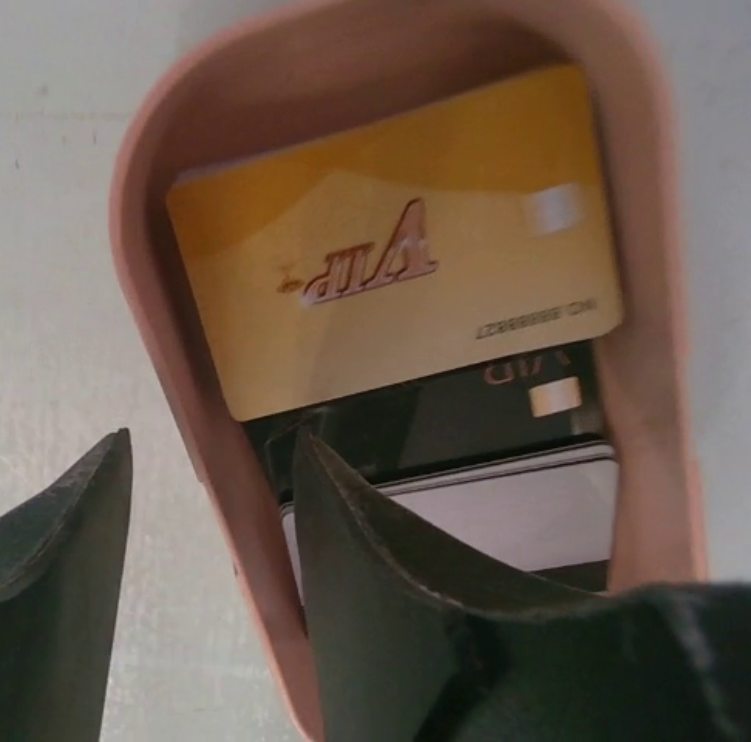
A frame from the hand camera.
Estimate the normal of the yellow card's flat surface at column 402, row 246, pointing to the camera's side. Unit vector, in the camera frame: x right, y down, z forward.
[0.15, 0.31, -0.94]
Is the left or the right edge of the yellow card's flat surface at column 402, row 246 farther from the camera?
right
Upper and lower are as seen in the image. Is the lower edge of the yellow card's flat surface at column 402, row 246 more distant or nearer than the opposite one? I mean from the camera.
more distant
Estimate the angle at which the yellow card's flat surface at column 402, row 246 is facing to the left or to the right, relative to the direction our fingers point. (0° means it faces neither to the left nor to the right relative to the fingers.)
left by 5°
